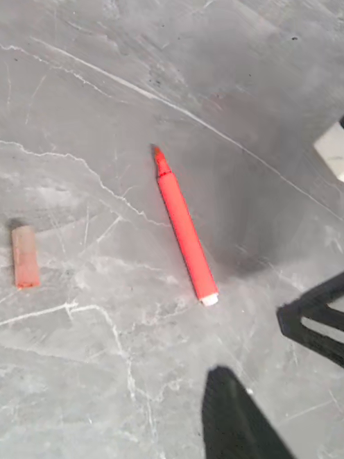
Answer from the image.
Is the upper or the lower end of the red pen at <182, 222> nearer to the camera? the lower end
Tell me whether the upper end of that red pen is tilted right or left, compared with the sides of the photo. left
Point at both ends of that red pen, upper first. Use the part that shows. <155, 146> and <211, 305>
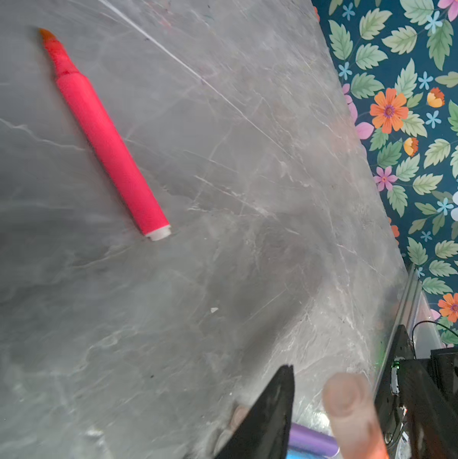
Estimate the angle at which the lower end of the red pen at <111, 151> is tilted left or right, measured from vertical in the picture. right by 30 degrees
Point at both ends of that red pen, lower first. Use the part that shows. <162, 238> and <40, 28>
